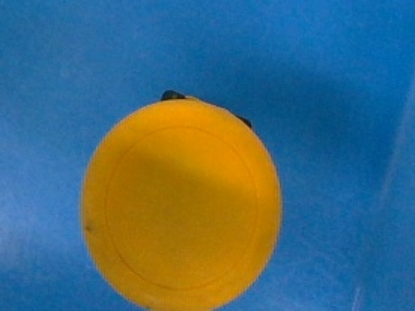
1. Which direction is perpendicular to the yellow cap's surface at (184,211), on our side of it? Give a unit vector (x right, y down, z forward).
x=0.03, y=0.03, z=-1.00
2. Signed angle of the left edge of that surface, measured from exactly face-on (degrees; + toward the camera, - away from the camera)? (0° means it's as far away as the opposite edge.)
0
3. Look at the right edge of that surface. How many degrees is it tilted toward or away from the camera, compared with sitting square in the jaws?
1 deg toward the camera
